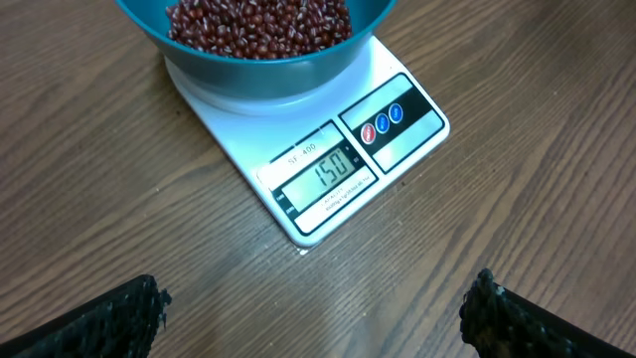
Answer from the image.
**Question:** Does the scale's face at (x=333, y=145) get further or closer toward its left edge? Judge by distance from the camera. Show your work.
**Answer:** Normal (right, down, forward): (0.14, -0.24, -0.96)
Result: closer

